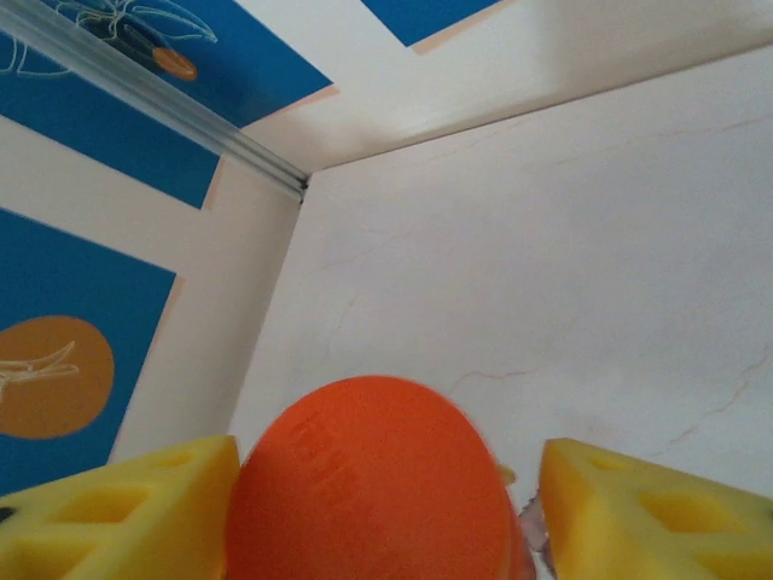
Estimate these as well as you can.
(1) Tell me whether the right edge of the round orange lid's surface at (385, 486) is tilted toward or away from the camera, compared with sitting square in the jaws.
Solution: toward
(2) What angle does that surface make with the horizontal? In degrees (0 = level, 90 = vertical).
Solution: 27 degrees
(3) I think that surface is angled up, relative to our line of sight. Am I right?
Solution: yes
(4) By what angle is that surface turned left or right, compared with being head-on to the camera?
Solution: 17 degrees left
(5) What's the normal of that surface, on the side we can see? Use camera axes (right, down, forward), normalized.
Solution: (-0.28, -0.53, -0.80)
